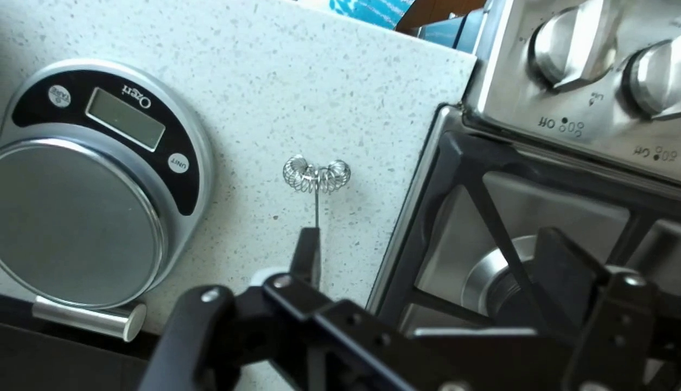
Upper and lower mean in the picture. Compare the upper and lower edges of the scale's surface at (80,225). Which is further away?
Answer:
The lower edge.
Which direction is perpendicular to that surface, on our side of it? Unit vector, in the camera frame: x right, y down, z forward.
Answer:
x=-0.04, y=0.38, z=-0.93
